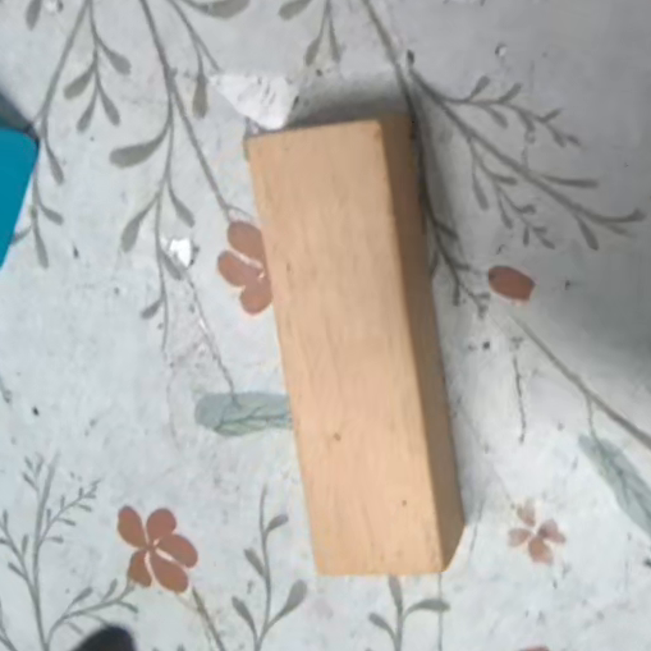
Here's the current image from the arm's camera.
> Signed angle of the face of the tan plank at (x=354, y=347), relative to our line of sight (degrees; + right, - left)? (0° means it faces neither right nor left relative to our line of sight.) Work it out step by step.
Normal (right, down, forward): (-0.39, 0.30, -0.87)
Result: -22
